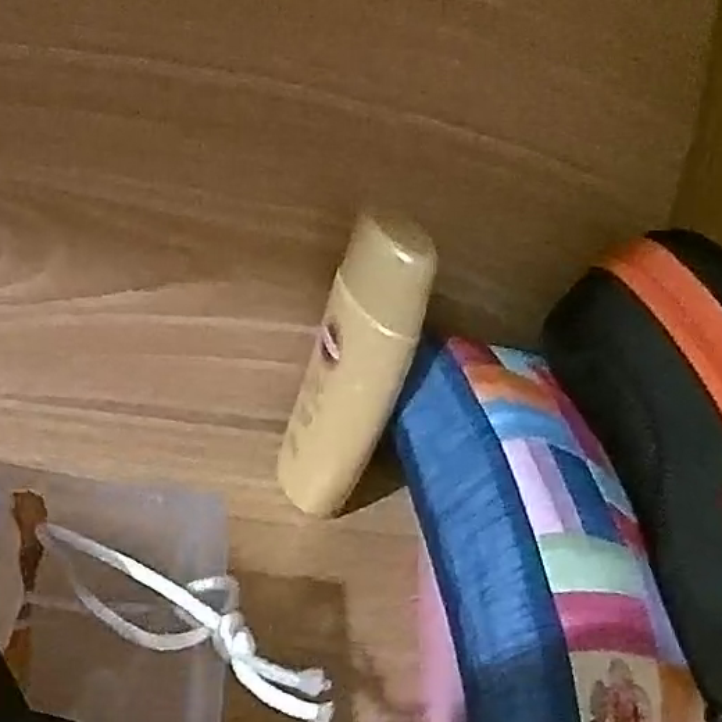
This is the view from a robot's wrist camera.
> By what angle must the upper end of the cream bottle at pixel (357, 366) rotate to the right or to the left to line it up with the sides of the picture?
turn it 19 degrees left
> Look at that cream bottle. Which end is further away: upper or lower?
lower
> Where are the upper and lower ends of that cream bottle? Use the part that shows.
(403, 218) and (300, 510)
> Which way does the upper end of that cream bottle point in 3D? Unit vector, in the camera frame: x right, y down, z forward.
(0.33, -0.81, -0.48)
